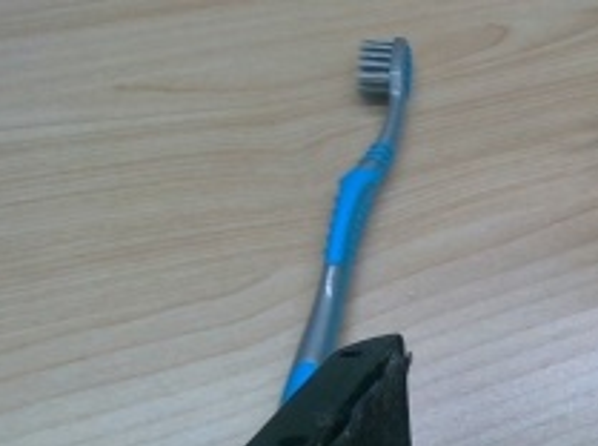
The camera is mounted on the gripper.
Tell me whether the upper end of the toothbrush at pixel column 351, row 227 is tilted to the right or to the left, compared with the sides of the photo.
to the right
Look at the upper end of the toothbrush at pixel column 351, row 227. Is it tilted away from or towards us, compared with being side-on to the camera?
away from us
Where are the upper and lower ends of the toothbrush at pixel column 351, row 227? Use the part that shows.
column 407, row 40 and column 298, row 405
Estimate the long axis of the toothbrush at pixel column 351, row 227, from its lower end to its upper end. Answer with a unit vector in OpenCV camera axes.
(0.27, -0.74, 0.62)
